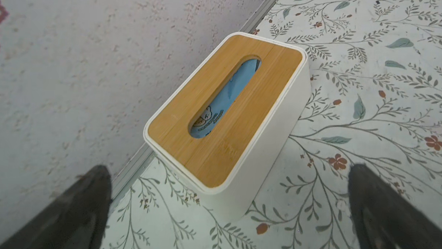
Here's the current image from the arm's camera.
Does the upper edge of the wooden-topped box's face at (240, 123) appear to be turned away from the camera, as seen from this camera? yes
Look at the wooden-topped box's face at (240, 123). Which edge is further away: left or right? the left edge
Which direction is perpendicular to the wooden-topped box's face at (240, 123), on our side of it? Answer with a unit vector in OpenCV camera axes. [-0.31, -0.55, -0.78]
